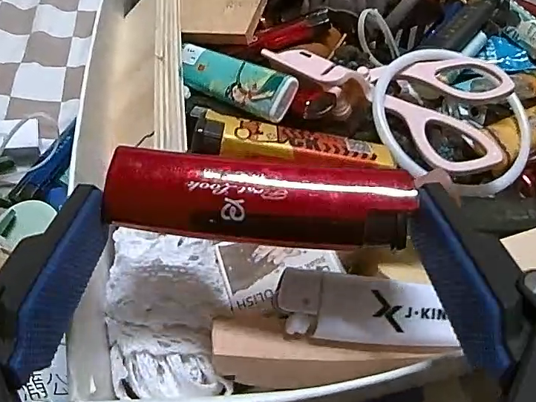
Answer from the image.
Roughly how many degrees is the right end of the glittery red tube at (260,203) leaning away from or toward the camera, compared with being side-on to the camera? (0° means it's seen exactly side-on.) Toward the camera by 4 degrees.
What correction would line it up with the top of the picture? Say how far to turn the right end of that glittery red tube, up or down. Turn it up by 7 degrees.
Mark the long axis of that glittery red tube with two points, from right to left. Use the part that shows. (416,216) and (105,179)
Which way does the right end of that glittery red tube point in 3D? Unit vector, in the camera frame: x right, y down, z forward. (0.99, 0.12, -0.04)
